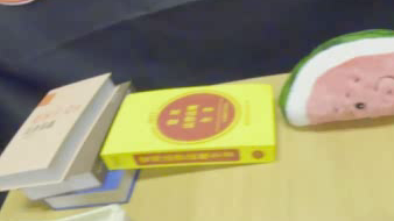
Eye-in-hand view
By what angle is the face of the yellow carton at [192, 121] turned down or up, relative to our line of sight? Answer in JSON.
{"direction": "up", "degrees": 49}
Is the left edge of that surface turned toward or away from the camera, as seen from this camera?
Away.
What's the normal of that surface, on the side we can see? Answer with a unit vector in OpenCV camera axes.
[-0.15, -0.77, -0.62]
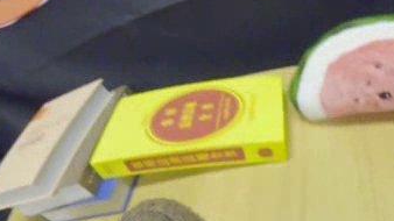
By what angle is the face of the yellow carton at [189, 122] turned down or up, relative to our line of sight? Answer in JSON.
{"direction": "up", "degrees": 50}
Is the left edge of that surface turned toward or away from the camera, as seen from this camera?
Away.
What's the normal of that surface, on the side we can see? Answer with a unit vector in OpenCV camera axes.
[-0.27, -0.76, -0.59]
